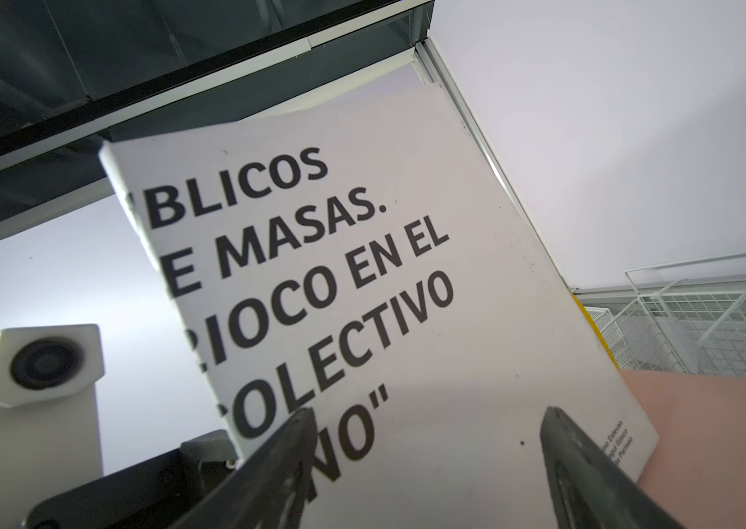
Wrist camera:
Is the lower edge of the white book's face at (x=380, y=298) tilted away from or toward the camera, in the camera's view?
Toward.

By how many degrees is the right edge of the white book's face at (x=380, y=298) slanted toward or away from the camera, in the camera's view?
14° away.

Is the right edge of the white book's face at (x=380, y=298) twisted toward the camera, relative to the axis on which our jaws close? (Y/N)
N

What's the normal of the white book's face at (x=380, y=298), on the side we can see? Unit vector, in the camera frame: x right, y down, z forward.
x=0.21, y=-0.30, z=-0.93

